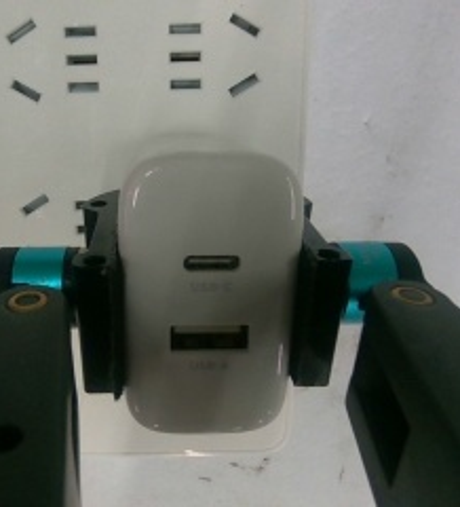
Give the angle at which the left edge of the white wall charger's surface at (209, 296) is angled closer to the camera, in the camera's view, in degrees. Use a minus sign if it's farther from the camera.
6

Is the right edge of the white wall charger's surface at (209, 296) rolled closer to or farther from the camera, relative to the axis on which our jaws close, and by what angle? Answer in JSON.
{"direction": "closer", "degrees": 1}

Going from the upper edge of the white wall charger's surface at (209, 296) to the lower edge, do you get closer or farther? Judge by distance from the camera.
Farther

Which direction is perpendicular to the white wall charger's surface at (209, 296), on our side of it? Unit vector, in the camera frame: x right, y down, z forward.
(0.15, 0.23, -0.96)

